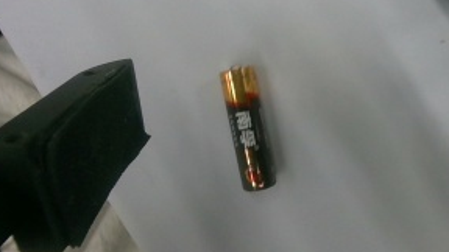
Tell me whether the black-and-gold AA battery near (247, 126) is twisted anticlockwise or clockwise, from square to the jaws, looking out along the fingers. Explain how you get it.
Ends: upper (235, 66); lower (259, 189)
Axis, lower to upper (right, down, forward): x=-0.20, y=-0.97, z=-0.10
Fingers: x=0.15, y=-0.44, z=0.88
Result: anticlockwise
